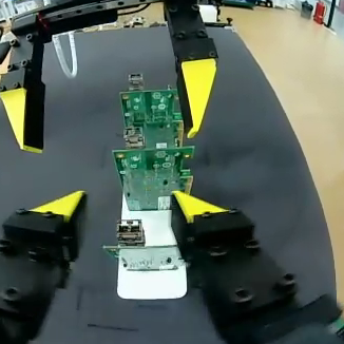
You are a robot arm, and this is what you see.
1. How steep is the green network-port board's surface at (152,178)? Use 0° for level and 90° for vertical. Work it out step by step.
Normal (right, down, forward): [0.07, 0.83, -0.56]
Up: [0.03, -0.53, -0.84]
Result: 88°
